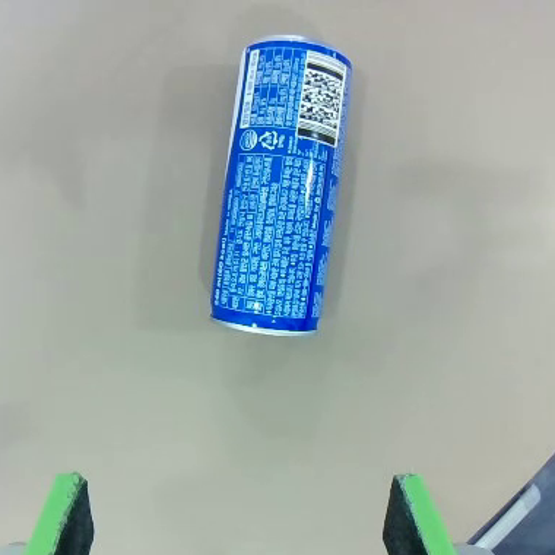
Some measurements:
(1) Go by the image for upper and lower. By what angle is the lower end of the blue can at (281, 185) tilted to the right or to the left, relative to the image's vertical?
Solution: 6° to the left.
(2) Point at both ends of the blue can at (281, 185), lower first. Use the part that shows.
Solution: (264, 333) and (298, 37)
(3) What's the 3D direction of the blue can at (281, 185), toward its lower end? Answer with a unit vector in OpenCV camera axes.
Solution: [-0.12, 0.99, 0.06]
